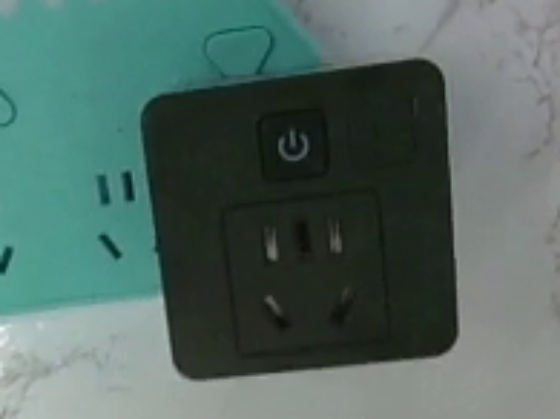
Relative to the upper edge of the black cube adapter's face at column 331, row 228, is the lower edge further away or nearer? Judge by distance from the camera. Further away
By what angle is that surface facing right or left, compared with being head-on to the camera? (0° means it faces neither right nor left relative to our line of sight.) 3° right
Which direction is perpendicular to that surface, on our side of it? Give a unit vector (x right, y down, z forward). [0.00, 0.12, -0.99]
